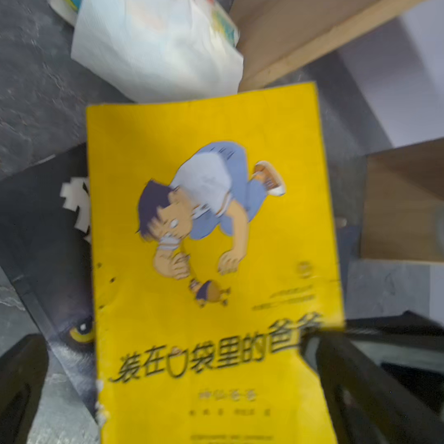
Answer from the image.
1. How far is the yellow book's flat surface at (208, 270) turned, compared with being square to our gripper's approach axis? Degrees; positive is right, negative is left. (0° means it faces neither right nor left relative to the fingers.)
-7
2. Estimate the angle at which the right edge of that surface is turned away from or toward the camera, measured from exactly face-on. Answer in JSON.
{"direction": "away", "degrees": 2}
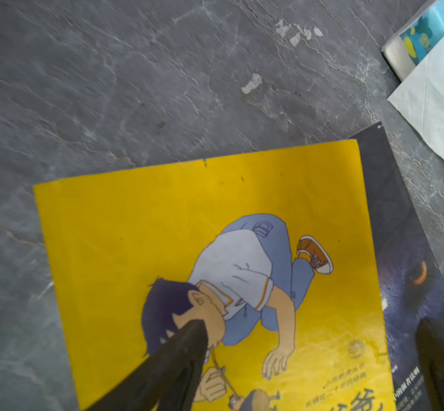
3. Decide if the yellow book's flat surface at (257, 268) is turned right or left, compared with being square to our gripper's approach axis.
right
